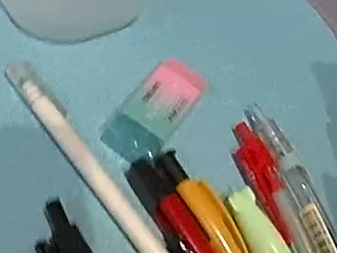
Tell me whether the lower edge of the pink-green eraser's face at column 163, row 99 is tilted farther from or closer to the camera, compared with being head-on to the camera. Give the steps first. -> Normal (right, down, forward): [0.33, -0.52, -0.79]
Result: closer
